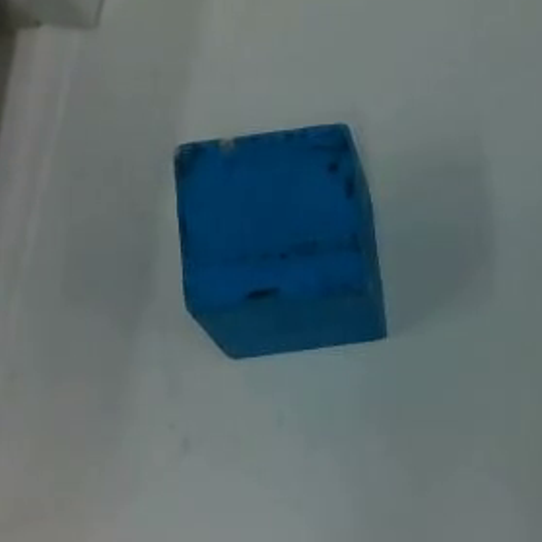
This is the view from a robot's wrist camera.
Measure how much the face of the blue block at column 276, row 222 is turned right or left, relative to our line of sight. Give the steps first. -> Normal (right, down, forward): x=-0.18, y=-0.36, z=-0.92
Result: 11° left
